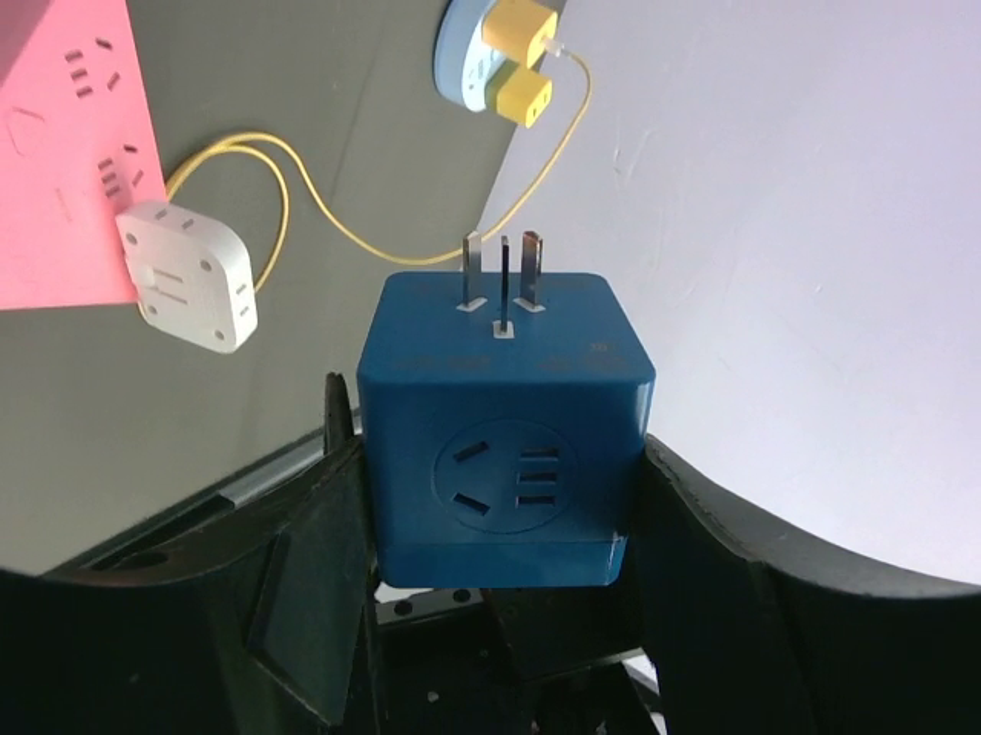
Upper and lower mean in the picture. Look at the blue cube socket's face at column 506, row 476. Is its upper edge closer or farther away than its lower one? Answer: closer
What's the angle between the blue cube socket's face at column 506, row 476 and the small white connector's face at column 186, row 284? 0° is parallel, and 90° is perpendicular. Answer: 24°
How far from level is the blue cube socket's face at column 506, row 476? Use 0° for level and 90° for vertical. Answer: 64°
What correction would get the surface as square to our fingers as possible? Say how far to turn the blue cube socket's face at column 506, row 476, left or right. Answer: turn it left by 3°
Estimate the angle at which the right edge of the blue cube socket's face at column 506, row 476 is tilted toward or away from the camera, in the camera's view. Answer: away by 3°
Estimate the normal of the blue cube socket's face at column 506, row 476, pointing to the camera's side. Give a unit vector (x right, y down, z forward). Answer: x=0.02, y=0.47, z=-0.88
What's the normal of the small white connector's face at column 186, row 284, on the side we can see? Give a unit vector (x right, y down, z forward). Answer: x=-0.32, y=0.62, z=-0.71
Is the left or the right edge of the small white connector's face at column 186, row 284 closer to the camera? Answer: right
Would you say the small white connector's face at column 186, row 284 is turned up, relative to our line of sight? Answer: no
